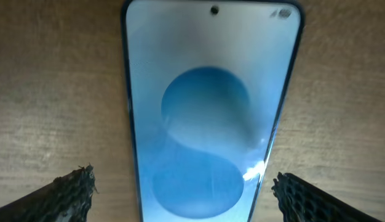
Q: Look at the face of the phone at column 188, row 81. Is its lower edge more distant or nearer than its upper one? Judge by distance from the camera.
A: More distant.
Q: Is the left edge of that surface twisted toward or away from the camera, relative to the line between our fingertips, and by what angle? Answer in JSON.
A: {"direction": "toward", "degrees": 1}
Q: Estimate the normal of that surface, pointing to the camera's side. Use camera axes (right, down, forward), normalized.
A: x=0.04, y=0.39, z=-0.92
